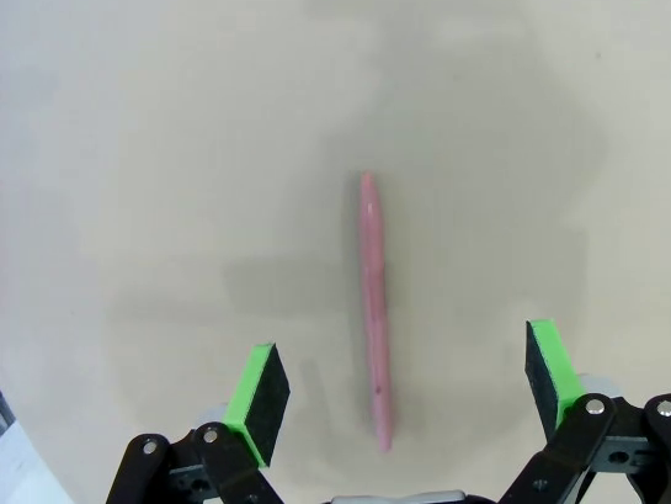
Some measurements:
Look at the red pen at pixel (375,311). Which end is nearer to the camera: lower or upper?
the upper end
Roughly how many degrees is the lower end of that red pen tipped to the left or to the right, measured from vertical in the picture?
to the right by 3 deg
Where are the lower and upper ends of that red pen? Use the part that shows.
(384,450) and (368,172)
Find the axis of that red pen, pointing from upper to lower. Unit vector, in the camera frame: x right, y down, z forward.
[0.07, 0.93, 0.35]
